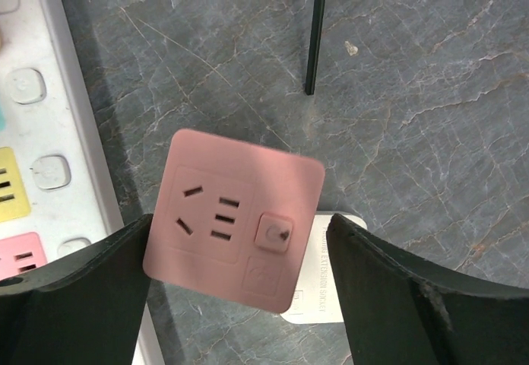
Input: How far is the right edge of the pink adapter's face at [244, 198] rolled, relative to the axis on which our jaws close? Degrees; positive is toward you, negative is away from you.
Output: 3
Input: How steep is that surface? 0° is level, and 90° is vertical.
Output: 11°
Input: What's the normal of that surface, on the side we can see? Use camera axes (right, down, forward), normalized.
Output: x=0.00, y=-0.02, z=-1.00
